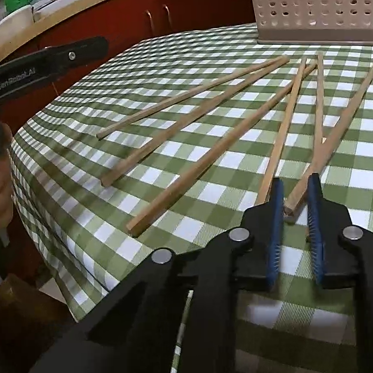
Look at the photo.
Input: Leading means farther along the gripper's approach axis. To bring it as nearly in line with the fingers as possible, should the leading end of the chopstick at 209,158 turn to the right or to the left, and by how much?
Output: Turn it left by 32 degrees
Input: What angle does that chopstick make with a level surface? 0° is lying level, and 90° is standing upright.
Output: 1 degree
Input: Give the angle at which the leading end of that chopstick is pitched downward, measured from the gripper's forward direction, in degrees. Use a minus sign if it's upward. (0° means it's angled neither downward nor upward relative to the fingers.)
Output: -24
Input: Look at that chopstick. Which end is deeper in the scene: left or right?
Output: Right
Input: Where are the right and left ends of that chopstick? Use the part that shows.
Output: 293,83 and 130,234
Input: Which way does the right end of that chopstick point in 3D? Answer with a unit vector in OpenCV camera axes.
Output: [0.70, -0.66, 0.26]
